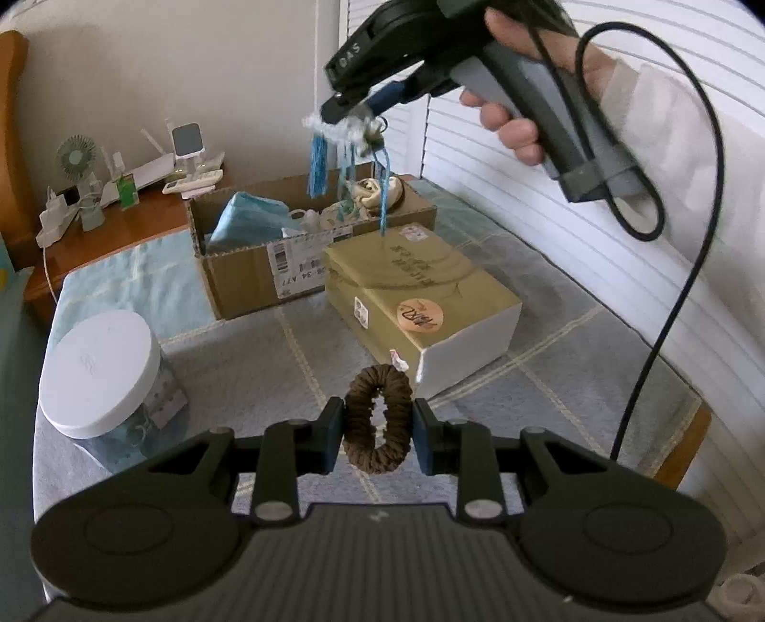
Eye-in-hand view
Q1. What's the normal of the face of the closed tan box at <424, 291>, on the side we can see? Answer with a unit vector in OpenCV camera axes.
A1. [0.04, -0.73, -0.68]

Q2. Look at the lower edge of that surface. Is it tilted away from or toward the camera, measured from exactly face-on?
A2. Toward.

